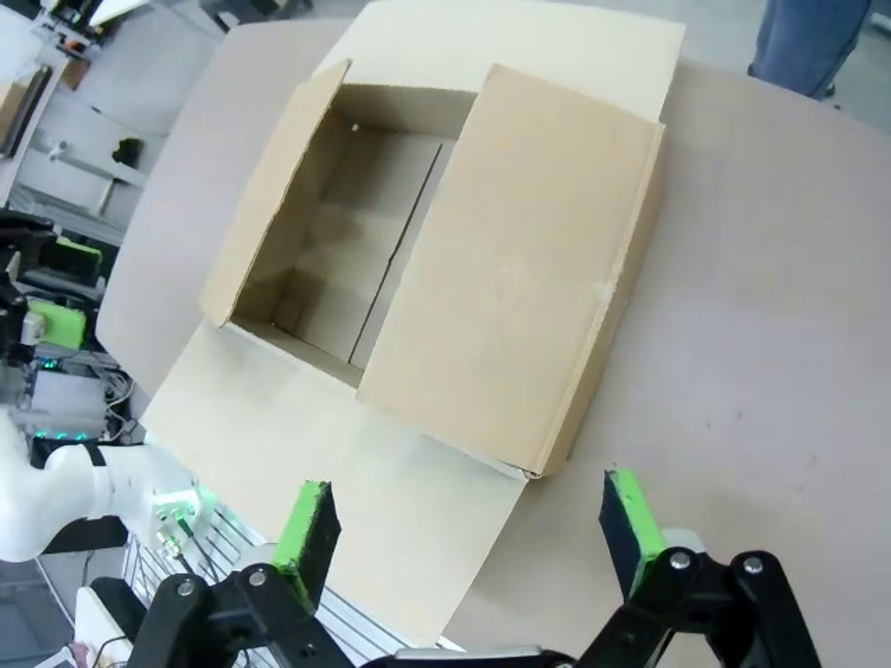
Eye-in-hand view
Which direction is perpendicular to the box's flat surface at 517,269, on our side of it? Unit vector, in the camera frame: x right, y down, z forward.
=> [-0.09, -0.05, -0.99]
